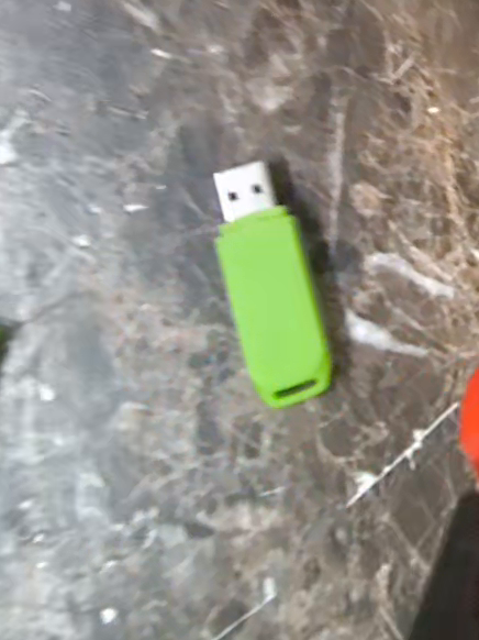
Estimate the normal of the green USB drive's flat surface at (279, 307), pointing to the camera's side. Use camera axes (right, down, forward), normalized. x=-0.26, y=0.14, z=-0.96
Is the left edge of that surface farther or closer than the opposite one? farther
